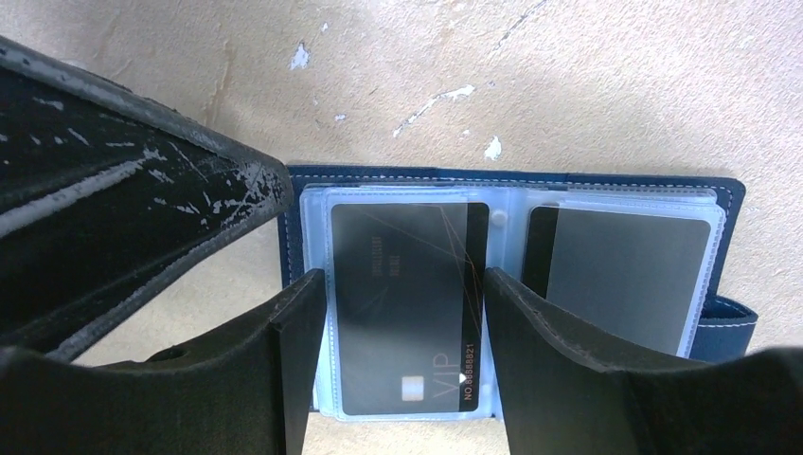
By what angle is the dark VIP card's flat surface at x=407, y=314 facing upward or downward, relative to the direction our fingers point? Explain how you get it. Normal (right, down, forward): [-0.06, 0.29, -0.96]
Fingers: [0.01, -0.77, 0.64]
Result: Upward by 34°
